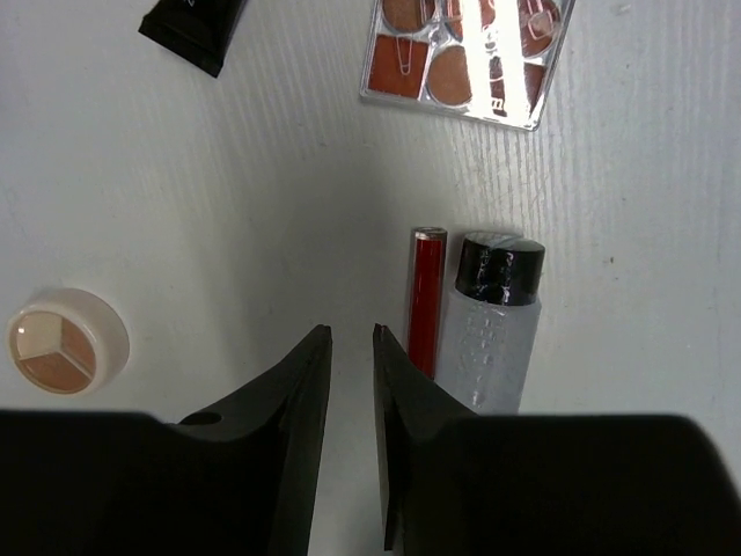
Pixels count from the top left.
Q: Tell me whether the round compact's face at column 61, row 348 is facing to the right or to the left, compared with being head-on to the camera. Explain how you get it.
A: Normal (right, down, forward): (-0.15, 0.30, -0.94)
Result: To the left.
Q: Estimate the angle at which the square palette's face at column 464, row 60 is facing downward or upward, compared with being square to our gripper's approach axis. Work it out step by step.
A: Normal (right, down, forward): (-0.08, 0.26, -0.96)
Fingers: (0.01, -0.77, 0.64)
Result: Upward by 35 degrees.
